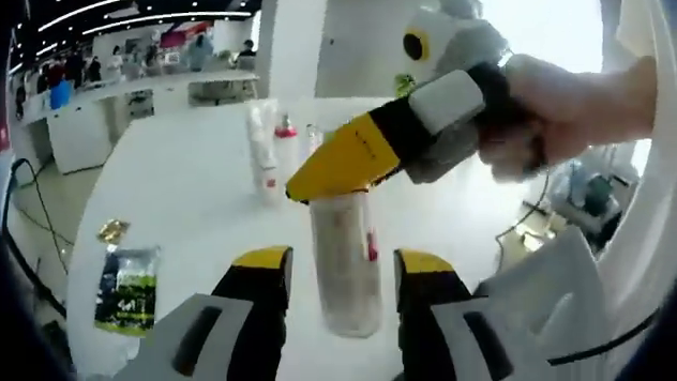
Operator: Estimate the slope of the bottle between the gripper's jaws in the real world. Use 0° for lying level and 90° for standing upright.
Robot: 58°
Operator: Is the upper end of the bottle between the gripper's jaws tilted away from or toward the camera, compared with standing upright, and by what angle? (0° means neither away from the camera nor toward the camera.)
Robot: 28° away from the camera
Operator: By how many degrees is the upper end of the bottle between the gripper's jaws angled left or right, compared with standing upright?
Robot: 20° left
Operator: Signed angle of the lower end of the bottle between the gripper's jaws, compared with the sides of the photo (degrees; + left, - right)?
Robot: -7
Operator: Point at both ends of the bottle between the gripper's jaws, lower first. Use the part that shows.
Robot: (x=357, y=337) and (x=339, y=195)
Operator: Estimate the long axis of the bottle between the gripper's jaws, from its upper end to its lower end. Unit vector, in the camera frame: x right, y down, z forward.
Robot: [0.11, 0.99, 0.06]
